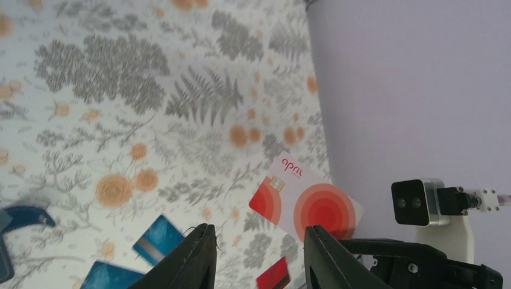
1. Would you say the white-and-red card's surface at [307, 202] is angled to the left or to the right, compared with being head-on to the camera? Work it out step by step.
Normal (right, down, forward): (0.20, -0.23, -0.95)
Result: Right.
